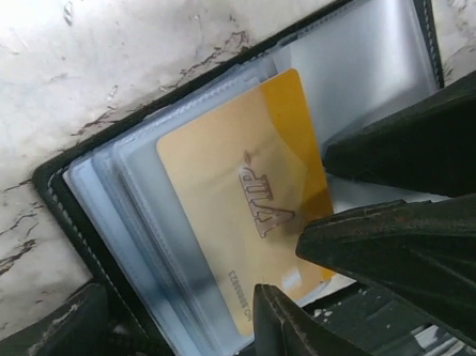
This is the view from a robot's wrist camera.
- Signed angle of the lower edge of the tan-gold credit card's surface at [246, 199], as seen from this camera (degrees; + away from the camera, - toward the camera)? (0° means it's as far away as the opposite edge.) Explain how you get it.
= Normal (right, down, forward): (0.36, 0.22, -0.90)
Result: 17
